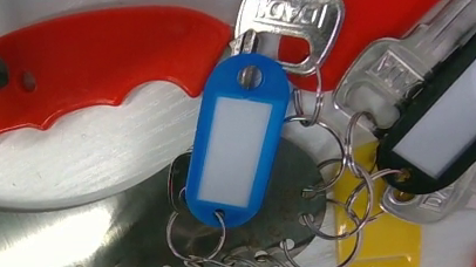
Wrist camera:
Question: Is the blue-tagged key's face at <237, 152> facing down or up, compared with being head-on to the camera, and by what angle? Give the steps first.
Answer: Normal (right, down, forward): [-0.03, 0.25, -0.97]
Result: down by 17°

